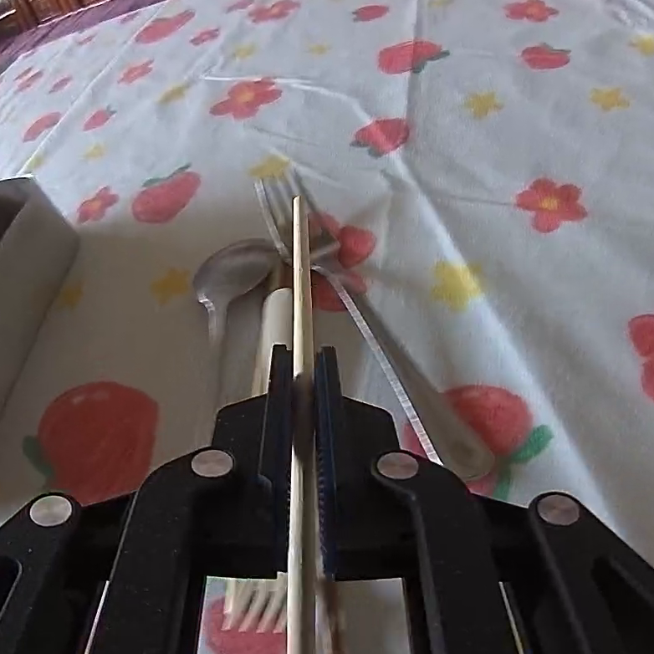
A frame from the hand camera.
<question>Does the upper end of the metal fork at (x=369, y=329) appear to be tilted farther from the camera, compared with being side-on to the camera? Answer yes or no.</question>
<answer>Yes.</answer>
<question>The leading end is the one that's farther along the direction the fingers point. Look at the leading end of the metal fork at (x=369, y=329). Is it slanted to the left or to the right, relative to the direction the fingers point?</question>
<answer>Left.</answer>
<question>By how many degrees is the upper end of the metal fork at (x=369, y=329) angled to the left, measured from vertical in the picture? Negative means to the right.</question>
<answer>36</answer>
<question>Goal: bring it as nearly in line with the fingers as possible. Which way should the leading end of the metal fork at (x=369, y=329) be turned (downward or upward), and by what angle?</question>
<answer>Turn it down by 23 degrees.</answer>
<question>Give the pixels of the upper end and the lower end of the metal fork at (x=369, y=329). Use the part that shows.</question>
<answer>(x=259, y=177) and (x=479, y=479)</answer>
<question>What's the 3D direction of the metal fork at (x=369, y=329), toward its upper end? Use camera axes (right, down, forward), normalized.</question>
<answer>(-0.44, -0.68, 0.59)</answer>
